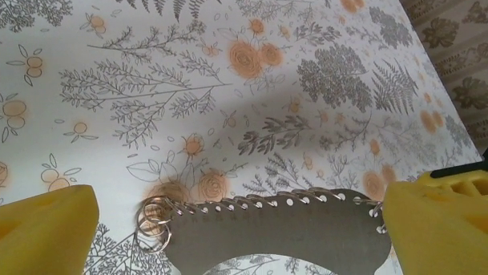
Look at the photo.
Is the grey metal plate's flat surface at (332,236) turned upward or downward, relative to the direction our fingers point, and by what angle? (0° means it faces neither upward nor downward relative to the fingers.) 11 deg upward
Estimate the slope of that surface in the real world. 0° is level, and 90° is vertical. 66 deg
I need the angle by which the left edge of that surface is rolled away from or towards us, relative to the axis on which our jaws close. 18 deg away from us
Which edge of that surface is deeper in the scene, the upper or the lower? the lower edge
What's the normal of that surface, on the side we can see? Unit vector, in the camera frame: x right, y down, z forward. (-0.29, 0.40, -0.87)
